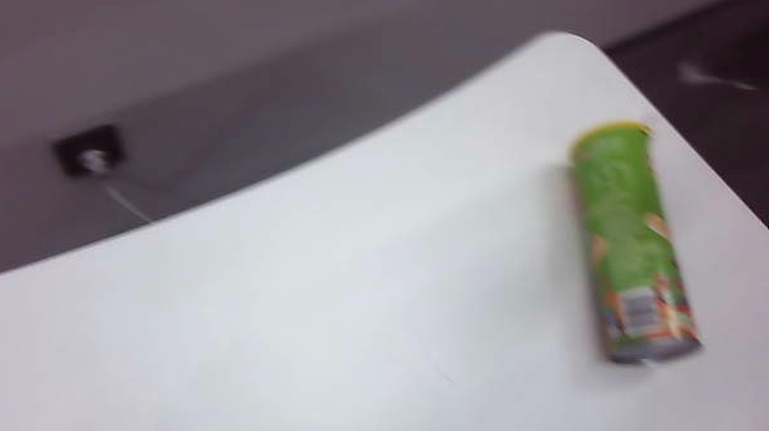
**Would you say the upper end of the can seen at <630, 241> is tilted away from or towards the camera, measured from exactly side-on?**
away from the camera

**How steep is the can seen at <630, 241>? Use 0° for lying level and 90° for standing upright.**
2 deg

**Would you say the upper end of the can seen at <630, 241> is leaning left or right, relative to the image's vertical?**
left

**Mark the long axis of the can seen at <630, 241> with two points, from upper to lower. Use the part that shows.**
<605, 124> and <655, 360>

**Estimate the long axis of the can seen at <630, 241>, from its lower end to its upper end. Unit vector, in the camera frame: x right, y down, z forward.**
x=-0.02, y=-0.87, z=0.50

